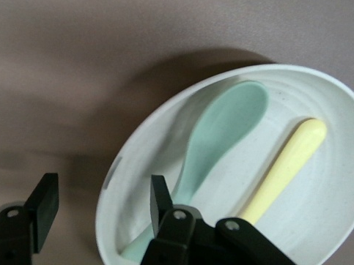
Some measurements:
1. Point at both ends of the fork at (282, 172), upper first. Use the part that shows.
(321, 120) and (244, 221)
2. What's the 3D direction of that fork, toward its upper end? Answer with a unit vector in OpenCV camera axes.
x=0.52, y=-0.82, z=-0.24
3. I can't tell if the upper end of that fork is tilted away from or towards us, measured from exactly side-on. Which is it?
Towards.
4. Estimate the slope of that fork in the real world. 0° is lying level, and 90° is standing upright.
1 deg.
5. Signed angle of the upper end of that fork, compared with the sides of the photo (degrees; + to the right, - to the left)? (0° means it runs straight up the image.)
37
